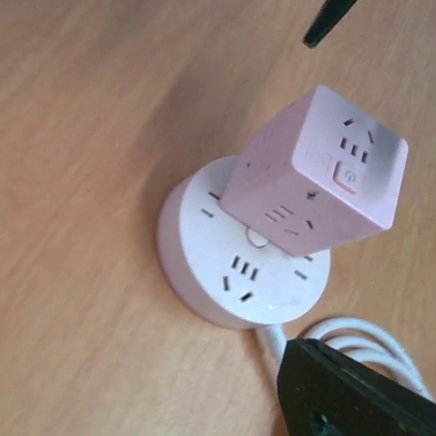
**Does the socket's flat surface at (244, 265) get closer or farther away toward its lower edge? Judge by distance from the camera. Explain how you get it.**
Normal (right, down, forward): x=0.52, y=-0.28, z=-0.81
Result: Closer

